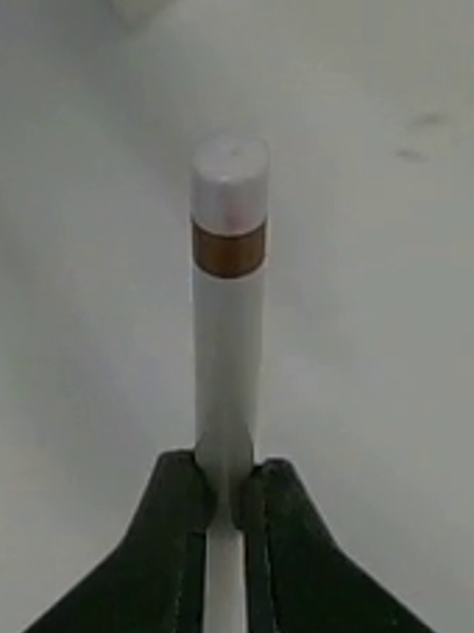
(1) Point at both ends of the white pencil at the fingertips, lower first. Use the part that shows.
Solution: (227, 503) and (229, 137)
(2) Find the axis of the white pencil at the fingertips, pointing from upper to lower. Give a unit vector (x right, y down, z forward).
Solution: (-0.01, 0.65, 0.76)
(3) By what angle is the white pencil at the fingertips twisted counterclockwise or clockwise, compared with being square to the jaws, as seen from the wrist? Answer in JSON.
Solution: {"direction": "clockwise", "degrees": 1}
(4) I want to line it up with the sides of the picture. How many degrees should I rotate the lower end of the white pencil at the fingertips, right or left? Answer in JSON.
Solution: {"turn": "none", "degrees": 0}
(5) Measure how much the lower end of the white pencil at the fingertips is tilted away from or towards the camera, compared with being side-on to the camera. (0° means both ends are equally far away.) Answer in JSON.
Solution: {"direction": "away", "degrees": 52}
